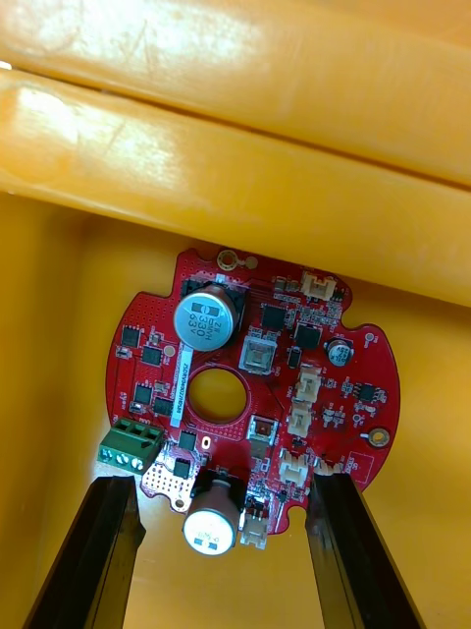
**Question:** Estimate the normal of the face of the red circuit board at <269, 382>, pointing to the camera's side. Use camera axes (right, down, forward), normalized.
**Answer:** (-0.14, 0.20, -0.97)

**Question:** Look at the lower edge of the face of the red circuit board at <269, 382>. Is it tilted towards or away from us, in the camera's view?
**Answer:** Away

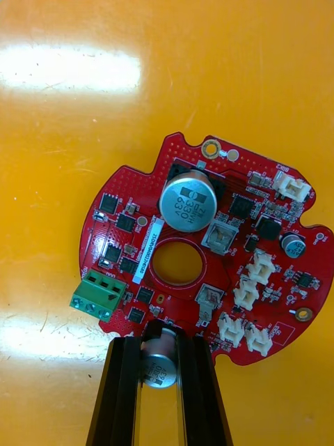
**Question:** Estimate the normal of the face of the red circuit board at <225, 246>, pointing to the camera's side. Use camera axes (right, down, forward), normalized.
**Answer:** (-0.04, 0.25, -0.97)

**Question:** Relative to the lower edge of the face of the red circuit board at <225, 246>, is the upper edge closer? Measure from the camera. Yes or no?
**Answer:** Yes

